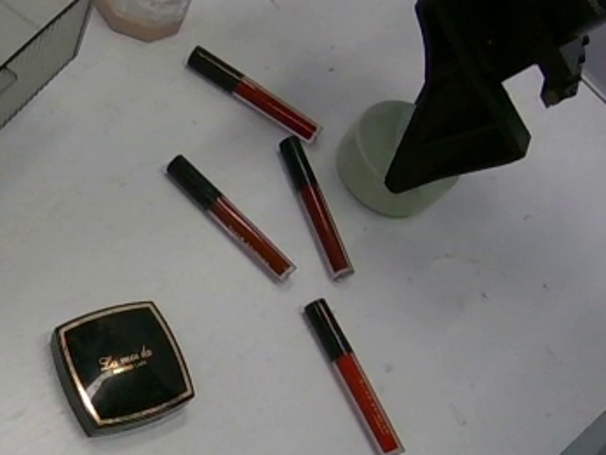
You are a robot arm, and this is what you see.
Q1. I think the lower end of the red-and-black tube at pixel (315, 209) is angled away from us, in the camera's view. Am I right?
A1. no

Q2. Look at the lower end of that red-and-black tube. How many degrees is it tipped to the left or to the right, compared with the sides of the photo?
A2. 23° right

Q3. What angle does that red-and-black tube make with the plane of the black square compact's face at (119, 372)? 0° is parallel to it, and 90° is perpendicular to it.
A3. 0°

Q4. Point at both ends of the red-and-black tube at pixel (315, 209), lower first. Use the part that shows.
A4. (344, 277) and (285, 138)

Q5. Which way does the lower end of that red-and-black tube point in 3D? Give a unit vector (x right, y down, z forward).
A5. [0.38, 0.85, -0.36]

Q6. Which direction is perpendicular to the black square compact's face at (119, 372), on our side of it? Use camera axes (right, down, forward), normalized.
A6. [0.46, -0.52, -0.72]

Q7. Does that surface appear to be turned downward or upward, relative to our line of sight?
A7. up

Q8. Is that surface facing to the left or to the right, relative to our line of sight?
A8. right

